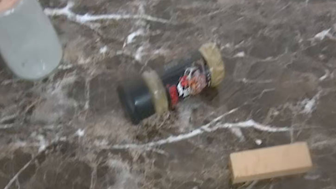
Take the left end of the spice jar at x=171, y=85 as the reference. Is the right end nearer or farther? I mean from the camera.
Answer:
farther
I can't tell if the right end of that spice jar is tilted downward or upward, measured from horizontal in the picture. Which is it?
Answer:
upward
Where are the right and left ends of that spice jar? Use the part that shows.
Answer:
x=222, y=61 and x=122, y=109
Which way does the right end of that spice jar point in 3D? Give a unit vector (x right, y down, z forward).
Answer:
x=0.90, y=-0.38, z=0.23
